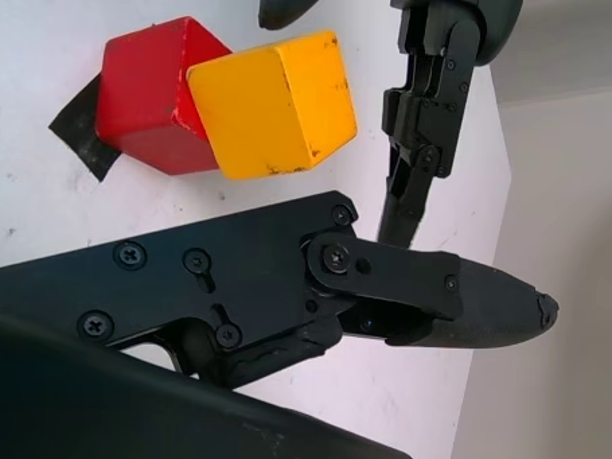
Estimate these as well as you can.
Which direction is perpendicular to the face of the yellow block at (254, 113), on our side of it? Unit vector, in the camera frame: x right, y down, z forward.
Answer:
x=-0.45, y=0.45, z=-0.77
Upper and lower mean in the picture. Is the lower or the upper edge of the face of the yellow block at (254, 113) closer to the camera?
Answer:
upper
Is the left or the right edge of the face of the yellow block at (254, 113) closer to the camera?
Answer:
right
